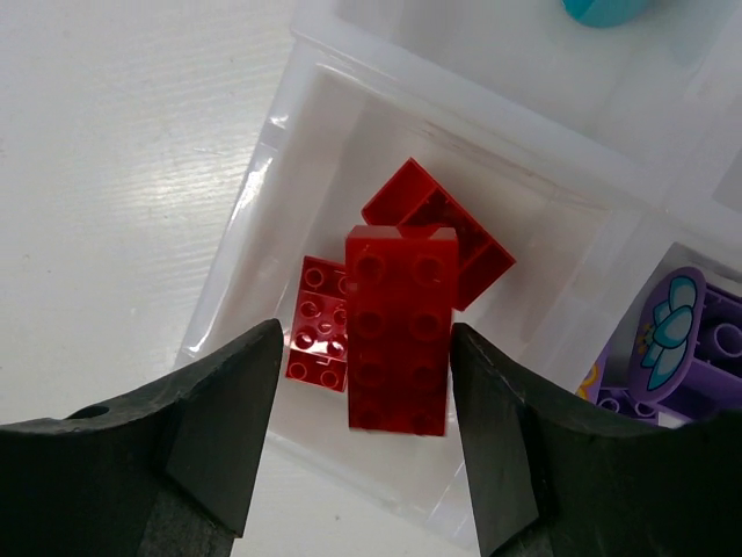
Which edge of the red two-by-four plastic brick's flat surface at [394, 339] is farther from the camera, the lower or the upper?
lower

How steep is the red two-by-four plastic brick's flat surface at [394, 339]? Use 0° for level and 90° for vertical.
4 degrees

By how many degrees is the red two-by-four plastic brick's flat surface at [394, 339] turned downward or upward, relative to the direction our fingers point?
up by 36 degrees

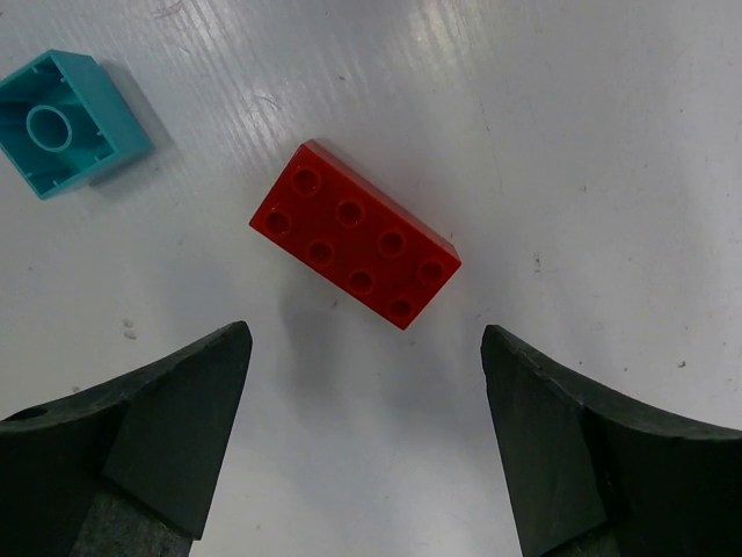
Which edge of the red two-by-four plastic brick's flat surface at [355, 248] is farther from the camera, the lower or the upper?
lower

